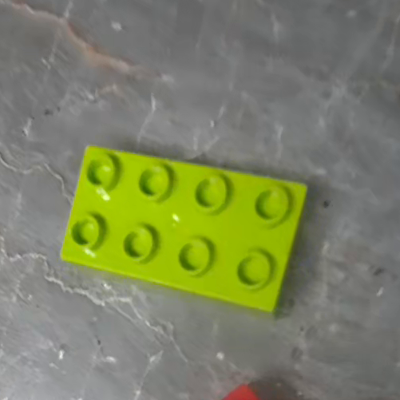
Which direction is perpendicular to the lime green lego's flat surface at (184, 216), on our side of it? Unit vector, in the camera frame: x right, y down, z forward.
(-0.18, -0.31, -0.93)
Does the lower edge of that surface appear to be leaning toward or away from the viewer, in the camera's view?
toward
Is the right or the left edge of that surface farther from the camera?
left
